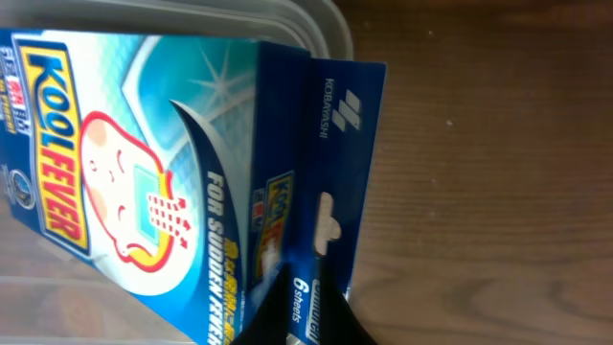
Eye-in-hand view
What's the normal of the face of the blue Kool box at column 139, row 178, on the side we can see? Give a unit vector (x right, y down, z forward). [-0.47, 0.24, -0.85]
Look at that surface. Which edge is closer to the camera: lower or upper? Upper
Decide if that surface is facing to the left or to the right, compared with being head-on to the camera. Left
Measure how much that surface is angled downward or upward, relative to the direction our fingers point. 9 degrees up
